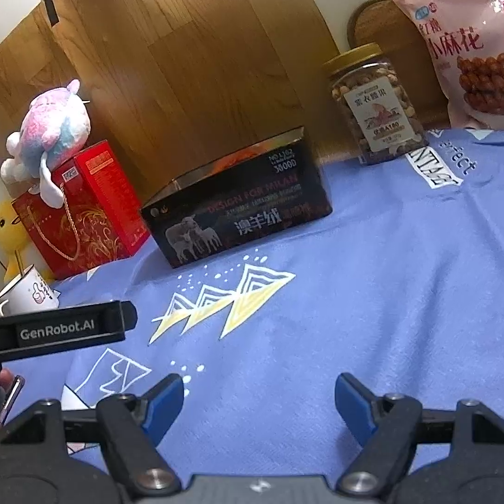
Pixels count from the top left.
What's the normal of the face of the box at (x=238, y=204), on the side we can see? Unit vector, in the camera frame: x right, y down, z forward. [-0.15, 0.47, -0.87]
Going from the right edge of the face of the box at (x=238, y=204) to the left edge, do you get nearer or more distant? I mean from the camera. more distant
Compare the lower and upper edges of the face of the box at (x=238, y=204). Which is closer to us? upper
